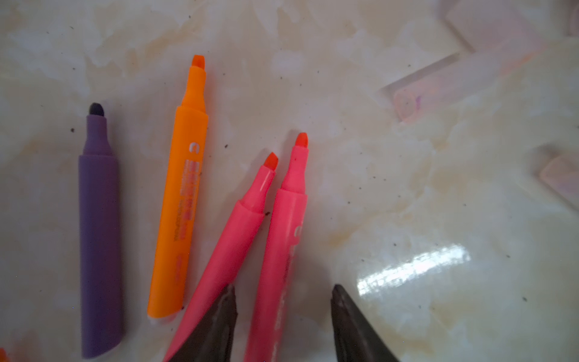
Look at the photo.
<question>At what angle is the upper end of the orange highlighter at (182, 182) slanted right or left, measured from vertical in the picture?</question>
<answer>right by 8°</answer>
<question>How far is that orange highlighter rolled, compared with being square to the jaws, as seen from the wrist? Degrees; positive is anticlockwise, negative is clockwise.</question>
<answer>-9</answer>
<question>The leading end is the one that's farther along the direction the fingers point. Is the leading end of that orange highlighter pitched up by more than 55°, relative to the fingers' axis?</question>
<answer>yes</answer>
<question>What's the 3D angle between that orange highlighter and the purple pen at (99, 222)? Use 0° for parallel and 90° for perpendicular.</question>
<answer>10°</answer>
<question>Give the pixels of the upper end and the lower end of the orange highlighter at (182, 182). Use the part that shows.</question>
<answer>(199, 55) and (163, 321)</answer>
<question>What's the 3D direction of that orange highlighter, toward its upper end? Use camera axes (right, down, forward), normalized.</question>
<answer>[0.14, -0.99, 0.01]</answer>
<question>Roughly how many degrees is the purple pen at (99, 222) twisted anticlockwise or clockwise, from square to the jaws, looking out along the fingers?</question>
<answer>anticlockwise by 1°</answer>
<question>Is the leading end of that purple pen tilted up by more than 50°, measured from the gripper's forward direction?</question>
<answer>yes</answer>
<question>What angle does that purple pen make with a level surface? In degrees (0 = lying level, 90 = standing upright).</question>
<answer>0°</answer>
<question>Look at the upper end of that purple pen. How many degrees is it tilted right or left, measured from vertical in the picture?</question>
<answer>left by 1°</answer>
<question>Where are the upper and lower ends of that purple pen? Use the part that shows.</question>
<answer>(96, 103) and (102, 354)</answer>
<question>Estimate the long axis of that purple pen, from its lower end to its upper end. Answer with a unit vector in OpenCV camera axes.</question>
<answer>[-0.02, -1.00, 0.00]</answer>
